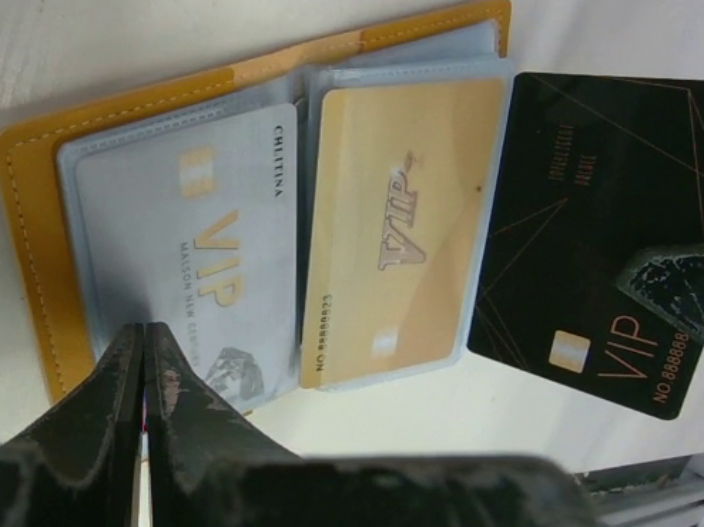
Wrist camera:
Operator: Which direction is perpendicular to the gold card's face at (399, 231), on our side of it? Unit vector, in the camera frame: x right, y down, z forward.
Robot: (0.55, 0.37, -0.75)
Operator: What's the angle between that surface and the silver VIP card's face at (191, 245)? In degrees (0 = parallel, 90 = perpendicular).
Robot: 6 degrees
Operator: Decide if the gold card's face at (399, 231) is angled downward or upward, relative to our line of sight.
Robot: down
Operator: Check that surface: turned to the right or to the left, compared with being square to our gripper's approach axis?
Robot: right
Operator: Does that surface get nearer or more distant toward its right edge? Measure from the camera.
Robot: more distant
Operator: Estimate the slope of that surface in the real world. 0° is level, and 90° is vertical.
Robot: 12 degrees
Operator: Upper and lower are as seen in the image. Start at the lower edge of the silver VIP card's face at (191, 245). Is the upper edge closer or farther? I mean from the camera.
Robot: closer
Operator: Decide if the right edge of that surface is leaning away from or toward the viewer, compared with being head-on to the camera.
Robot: away
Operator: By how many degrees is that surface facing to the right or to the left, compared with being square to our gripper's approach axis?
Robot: right by 24 degrees
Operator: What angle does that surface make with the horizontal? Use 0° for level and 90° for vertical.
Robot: 7 degrees
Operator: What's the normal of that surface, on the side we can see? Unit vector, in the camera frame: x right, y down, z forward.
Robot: (0.62, 0.38, -0.69)
